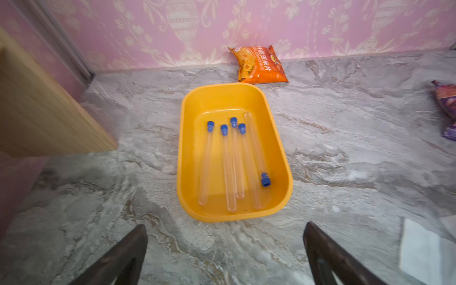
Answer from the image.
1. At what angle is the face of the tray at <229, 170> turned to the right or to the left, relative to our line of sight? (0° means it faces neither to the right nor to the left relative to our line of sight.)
3 degrees left
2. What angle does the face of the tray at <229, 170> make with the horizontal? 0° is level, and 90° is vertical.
2 degrees
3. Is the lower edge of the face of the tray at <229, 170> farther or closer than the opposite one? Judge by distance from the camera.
closer
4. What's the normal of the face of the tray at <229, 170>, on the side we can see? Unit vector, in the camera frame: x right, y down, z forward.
x=-0.05, y=-0.56, z=-0.83
